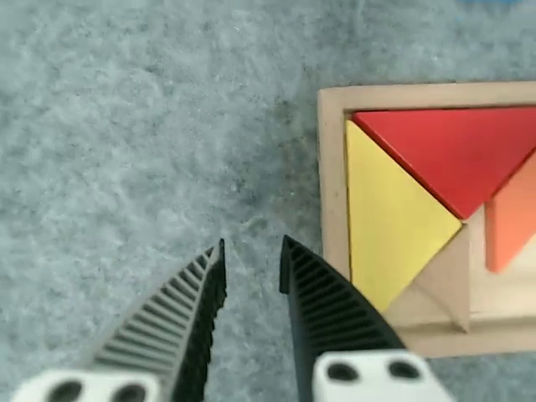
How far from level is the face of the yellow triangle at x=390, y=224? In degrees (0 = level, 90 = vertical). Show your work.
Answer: Normal (right, down, forward): [0.05, -0.03, -1.00]
Up: [0.04, -0.02, -1.00]
Result: 1°
